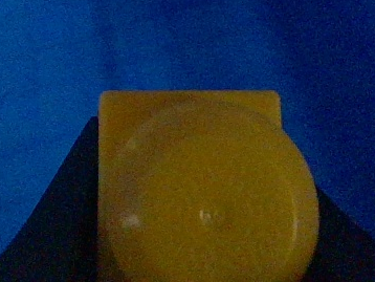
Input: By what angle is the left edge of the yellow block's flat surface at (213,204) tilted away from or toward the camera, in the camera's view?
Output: 7° toward the camera
